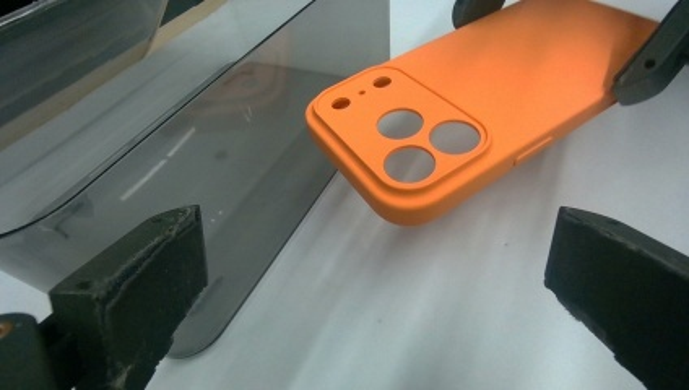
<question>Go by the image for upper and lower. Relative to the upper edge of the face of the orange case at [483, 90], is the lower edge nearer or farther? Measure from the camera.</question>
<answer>nearer</answer>
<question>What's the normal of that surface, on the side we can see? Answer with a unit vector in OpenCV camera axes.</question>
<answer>x=-0.12, y=-0.62, z=-0.78</answer>
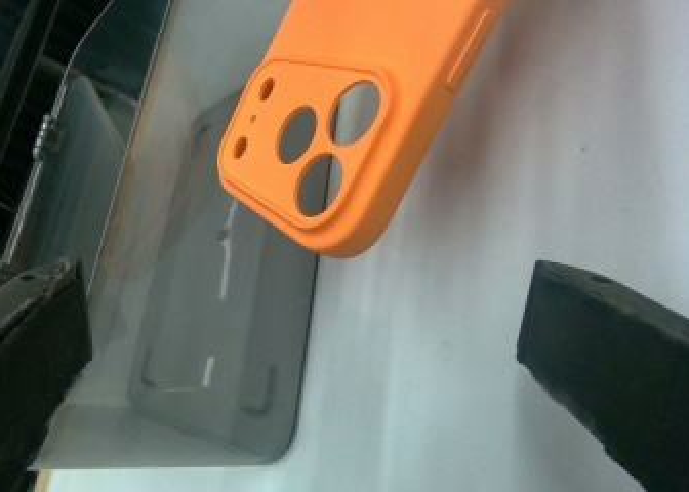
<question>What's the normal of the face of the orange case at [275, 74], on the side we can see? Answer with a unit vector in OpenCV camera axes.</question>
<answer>x=-0.60, y=-0.27, z=-0.75</answer>
